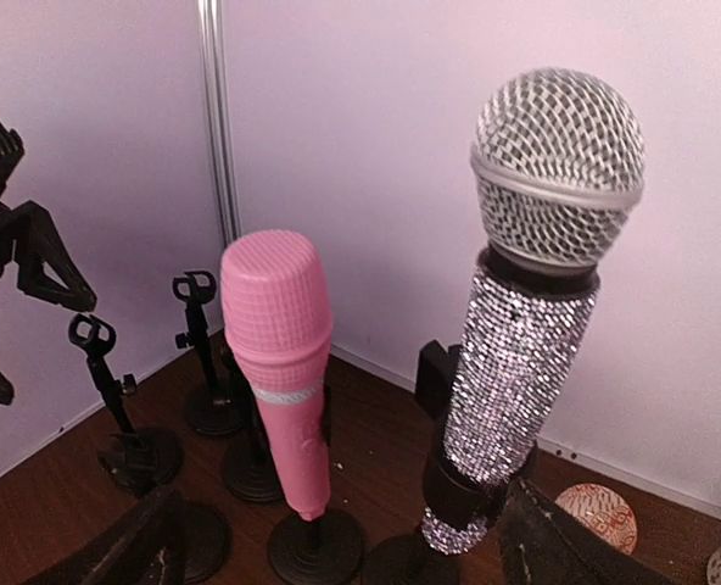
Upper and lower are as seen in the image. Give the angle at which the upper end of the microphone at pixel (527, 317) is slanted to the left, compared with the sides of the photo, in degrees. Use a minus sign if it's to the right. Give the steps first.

Ends: upper (575, 71); lower (434, 550)
Result: -16

